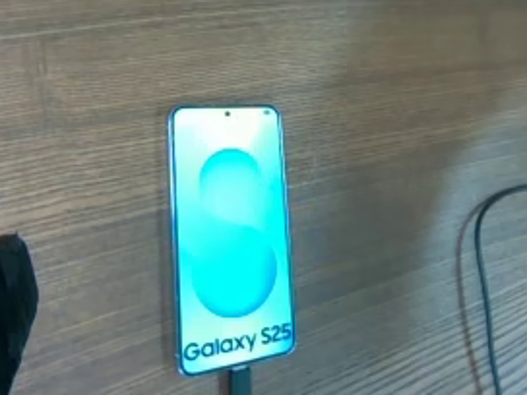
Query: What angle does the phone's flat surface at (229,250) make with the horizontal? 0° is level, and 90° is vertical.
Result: 2°
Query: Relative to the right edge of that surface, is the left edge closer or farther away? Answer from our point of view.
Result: closer
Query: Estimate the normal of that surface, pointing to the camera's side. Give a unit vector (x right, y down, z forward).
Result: x=0.41, y=-0.03, z=-0.91
